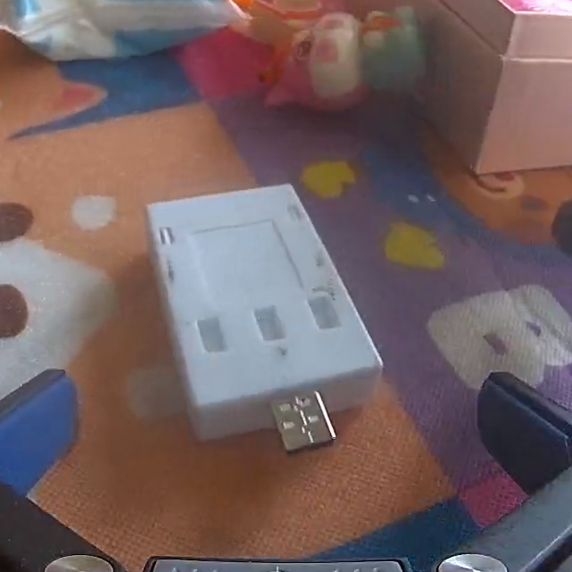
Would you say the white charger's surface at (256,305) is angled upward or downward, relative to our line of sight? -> Upward
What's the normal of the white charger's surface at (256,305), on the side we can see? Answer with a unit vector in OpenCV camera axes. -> [0.06, -0.69, -0.72]
